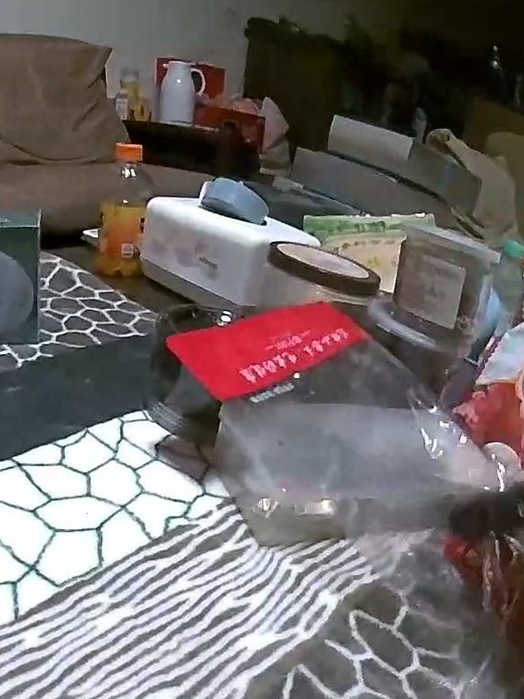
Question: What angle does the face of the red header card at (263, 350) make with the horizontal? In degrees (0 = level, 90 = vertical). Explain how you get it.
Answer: Normal (right, down, forward): (0.39, -0.69, -0.61)
Up: (0.24, -0.90, -0.37)
Result: 20 degrees

